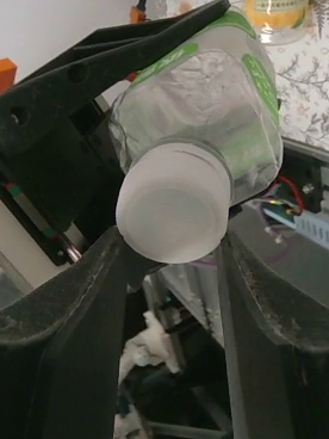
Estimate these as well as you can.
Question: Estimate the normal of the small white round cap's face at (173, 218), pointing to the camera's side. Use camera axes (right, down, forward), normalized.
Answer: [-0.10, 0.43, -0.90]

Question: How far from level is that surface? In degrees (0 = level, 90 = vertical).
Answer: 59 degrees

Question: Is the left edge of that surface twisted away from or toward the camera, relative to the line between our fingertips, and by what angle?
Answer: 4 degrees away

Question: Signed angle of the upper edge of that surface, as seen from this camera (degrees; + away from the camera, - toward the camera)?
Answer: -25

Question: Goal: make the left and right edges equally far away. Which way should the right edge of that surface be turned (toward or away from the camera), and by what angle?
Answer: turn it 5 degrees away from the camera

